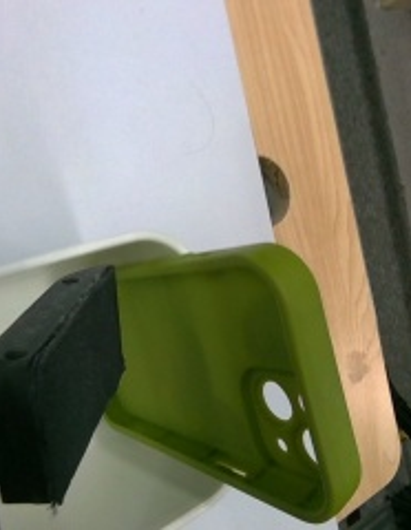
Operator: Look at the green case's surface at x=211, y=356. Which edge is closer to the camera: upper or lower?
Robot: upper
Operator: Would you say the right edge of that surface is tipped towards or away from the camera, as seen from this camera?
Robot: towards
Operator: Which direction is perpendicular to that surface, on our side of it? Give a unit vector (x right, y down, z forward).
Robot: [-0.78, 0.29, -0.56]
